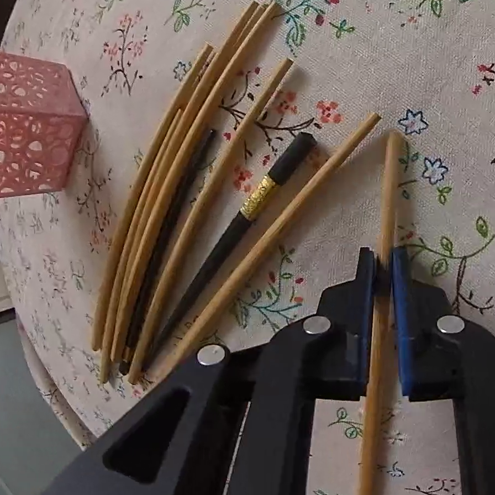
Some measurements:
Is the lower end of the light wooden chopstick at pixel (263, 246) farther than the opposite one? yes
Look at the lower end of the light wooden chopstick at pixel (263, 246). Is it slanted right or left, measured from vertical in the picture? left
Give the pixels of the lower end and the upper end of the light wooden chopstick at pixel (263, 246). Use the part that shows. (160, 382) and (376, 113)
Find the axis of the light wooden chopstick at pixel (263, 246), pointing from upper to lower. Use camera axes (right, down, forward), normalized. x=-0.52, y=0.65, z=0.55
